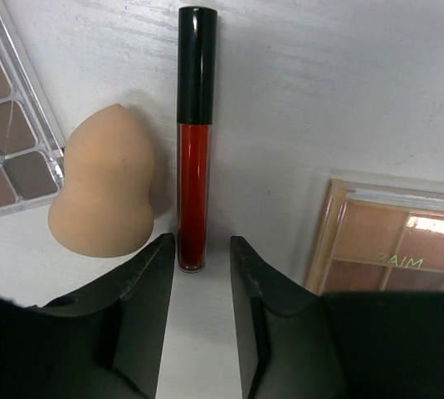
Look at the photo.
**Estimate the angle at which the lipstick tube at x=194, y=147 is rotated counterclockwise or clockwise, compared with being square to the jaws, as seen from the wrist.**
3 degrees clockwise

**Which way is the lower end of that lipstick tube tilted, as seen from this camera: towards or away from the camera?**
away

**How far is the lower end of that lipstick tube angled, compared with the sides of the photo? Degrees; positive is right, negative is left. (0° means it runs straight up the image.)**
-2

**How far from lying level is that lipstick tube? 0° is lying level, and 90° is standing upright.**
3 degrees

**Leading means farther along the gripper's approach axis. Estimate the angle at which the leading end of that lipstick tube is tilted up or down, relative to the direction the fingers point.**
65 degrees up

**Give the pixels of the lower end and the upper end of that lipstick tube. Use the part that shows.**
x=190, y=272 and x=198, y=7

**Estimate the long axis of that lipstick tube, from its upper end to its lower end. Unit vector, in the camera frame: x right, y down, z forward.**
(-0.07, 0.90, 0.42)

